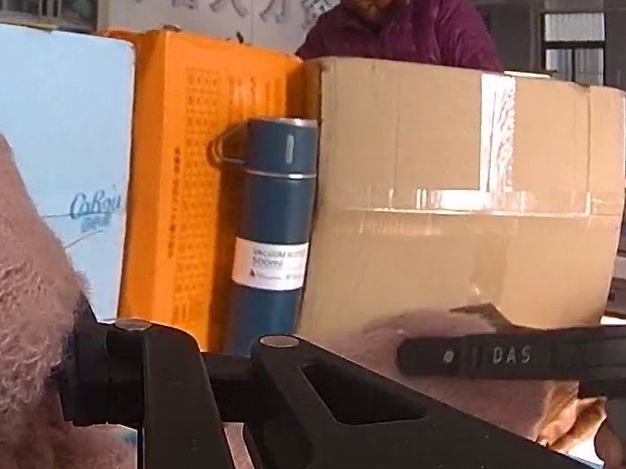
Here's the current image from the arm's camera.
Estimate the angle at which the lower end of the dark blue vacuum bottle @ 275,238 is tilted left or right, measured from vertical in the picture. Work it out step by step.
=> Ends: lower 260,357; upper 283,118
Result: Left by 5°.
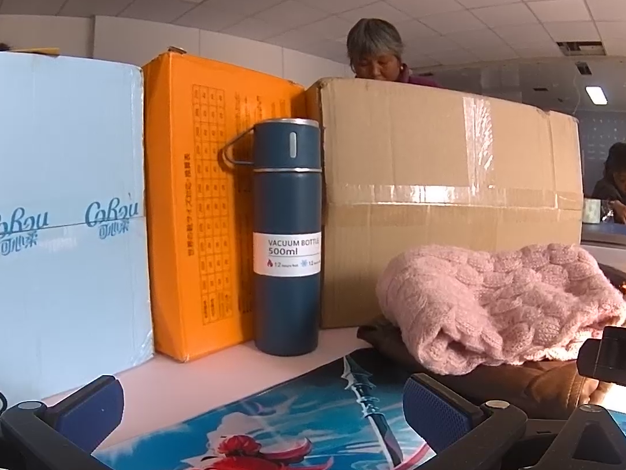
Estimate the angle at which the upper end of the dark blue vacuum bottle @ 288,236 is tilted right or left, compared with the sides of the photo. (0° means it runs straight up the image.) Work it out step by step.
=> Ends: upper 288,118; lower 288,355
Result: 0°.
